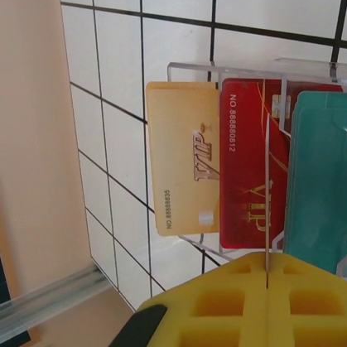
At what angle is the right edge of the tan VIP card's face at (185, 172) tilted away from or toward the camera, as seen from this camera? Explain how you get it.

Normal (right, down, forward): [-0.16, 0.36, -0.92]
Result: Toward the camera by 8 degrees.

